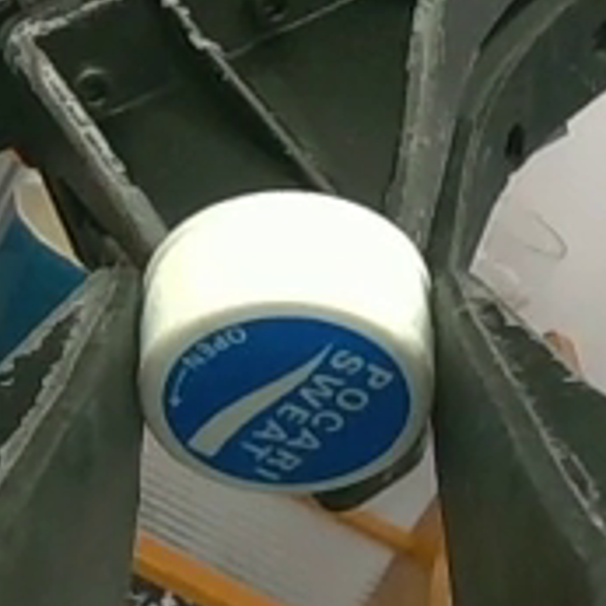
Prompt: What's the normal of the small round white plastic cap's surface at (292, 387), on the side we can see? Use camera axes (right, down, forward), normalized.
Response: [-0.06, 0.63, -0.78]

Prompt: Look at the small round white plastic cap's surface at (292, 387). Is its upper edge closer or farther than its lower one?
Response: Closer.

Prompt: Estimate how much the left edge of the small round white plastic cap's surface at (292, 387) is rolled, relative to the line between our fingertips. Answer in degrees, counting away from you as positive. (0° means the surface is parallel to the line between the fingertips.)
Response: 4

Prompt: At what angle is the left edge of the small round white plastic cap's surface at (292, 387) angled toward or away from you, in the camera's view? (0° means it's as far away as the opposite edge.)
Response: Away by 5 degrees.

